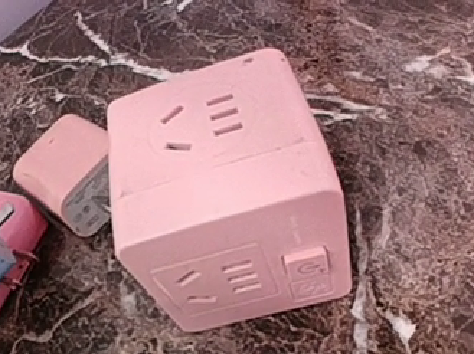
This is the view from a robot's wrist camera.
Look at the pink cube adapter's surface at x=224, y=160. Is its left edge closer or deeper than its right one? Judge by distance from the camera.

Deeper

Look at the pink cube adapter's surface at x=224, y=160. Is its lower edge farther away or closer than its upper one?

Closer

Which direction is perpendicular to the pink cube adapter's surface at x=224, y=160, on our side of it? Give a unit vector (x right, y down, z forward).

[-0.24, -0.61, -0.75]

